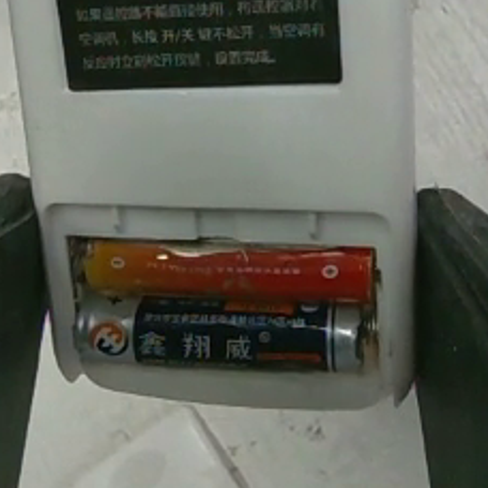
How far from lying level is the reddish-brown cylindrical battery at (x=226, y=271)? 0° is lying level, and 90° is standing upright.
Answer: 5 deg
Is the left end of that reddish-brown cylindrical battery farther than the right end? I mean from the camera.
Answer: yes
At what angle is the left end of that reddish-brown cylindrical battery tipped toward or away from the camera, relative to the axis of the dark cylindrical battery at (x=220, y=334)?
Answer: 0 deg
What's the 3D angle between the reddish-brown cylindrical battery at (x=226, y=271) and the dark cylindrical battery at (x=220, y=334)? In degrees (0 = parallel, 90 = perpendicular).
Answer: 1 deg
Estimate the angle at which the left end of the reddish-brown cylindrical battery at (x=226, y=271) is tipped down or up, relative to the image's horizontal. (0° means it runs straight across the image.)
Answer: up by 2 deg
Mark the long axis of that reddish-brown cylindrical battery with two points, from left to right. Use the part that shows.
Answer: (x=76, y=265) and (x=375, y=278)
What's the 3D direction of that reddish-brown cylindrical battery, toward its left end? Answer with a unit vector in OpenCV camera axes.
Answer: x=-0.97, y=-0.03, z=0.23
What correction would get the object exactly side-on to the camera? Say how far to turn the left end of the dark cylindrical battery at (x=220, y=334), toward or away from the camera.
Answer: turn it toward the camera by 14 deg
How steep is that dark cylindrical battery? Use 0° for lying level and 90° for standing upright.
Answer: 4 deg
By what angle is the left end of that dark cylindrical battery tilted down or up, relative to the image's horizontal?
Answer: up by 3 deg
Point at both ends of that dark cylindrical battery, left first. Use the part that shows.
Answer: (x=76, y=326) and (x=364, y=341)
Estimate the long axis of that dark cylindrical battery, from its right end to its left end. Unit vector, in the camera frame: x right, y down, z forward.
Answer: x=-0.98, y=-0.03, z=0.22
